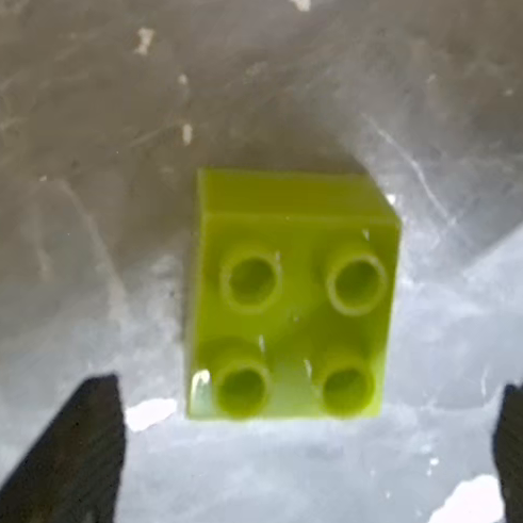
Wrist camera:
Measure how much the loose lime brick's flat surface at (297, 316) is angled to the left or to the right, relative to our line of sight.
To the right by 9°.
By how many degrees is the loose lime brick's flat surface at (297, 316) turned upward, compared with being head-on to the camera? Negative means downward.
-26
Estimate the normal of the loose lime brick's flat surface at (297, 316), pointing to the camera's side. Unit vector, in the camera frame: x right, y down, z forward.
(0.09, 0.38, -0.92)
